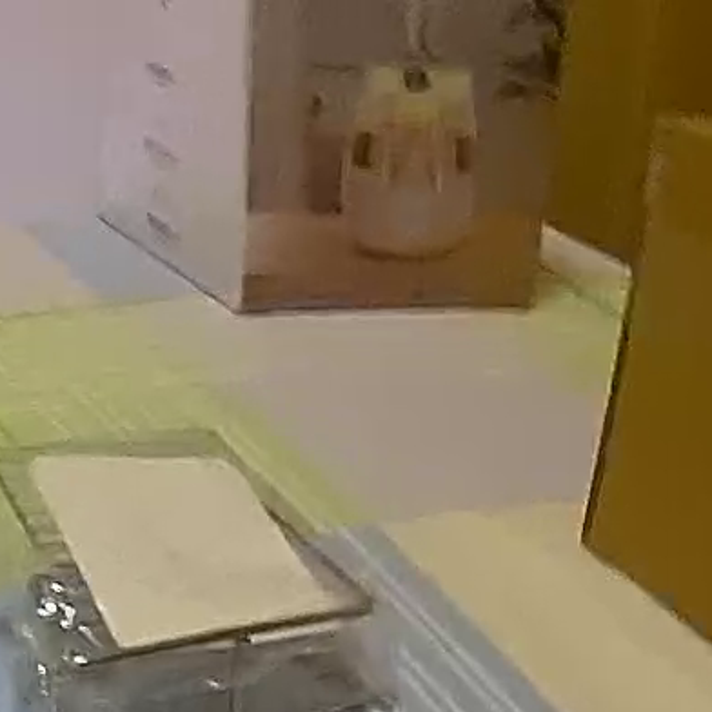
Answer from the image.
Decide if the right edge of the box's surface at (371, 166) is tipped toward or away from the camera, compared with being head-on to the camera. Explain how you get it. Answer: Normal (right, down, forward): [0.49, 0.38, -0.78]
Result: Away from the camera
